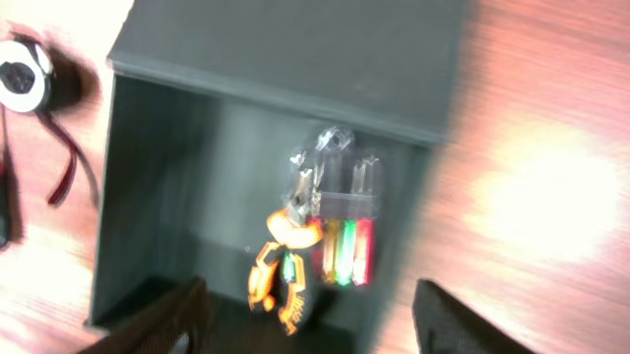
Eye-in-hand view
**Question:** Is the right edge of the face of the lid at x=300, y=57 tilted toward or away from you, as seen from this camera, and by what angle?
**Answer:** 0 deg.

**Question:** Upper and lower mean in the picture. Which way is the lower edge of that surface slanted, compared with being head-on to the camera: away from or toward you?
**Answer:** Toward me.

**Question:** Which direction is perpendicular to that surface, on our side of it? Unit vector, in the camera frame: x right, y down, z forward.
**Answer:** (0.04, -0.30, -0.95)

